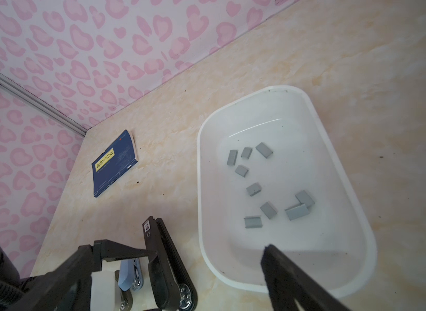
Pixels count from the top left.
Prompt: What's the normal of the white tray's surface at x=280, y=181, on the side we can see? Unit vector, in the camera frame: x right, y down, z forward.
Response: [-0.43, -0.45, -0.79]

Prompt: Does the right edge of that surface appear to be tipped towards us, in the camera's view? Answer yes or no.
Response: yes

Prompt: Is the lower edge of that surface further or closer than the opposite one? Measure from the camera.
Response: closer

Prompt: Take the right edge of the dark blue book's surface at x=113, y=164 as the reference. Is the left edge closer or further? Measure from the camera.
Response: further

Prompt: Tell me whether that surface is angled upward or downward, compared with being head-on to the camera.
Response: up

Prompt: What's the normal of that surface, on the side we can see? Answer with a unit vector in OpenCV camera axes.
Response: [-0.37, -0.39, -0.84]

